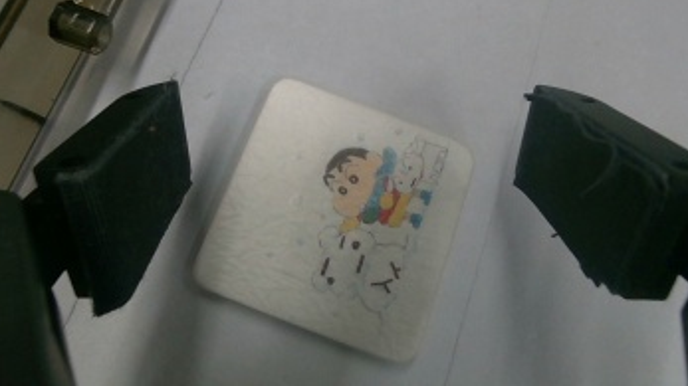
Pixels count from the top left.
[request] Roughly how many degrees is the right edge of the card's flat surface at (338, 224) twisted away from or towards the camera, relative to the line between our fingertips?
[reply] 1 degree away
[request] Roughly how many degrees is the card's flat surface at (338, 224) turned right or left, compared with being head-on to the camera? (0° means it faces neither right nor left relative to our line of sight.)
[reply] 3 degrees right
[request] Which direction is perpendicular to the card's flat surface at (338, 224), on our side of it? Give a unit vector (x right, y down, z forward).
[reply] [0.06, -0.04, -1.00]
